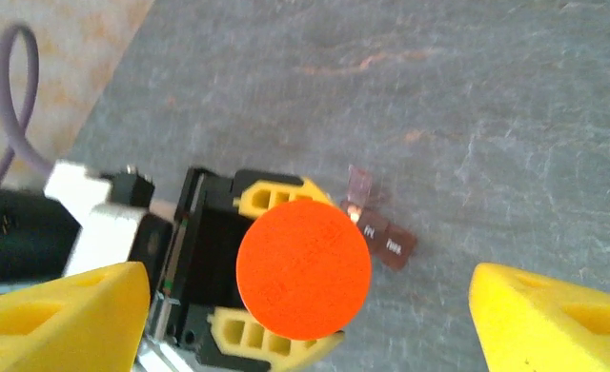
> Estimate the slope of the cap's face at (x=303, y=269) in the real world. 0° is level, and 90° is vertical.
29 degrees
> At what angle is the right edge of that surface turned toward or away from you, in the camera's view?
4 degrees away
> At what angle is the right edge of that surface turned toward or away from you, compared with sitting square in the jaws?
4 degrees away
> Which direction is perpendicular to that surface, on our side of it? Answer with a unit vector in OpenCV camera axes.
[0.07, -0.24, -0.97]
